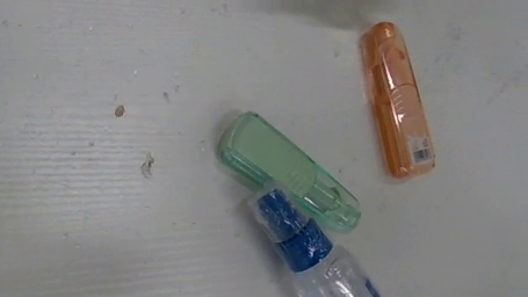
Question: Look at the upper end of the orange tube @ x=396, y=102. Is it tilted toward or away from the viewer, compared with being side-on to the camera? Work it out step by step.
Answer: Ends: upper x=378, y=23; lower x=412, y=176
Axis, lower to upper (right, down, forward): x=-0.24, y=-0.95, z=0.21
Result: away from the viewer

